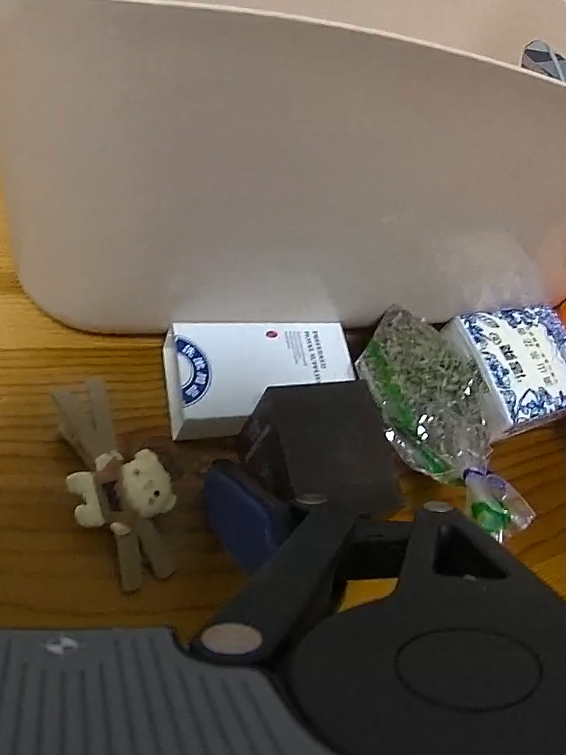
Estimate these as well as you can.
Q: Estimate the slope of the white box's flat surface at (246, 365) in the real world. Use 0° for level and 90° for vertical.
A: 7°.
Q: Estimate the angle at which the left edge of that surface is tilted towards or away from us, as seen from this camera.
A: 18° towards.
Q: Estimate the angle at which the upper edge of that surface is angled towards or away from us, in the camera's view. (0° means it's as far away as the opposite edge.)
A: 28° away.
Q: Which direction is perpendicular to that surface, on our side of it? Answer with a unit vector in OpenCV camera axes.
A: [0.33, -0.43, -0.84]
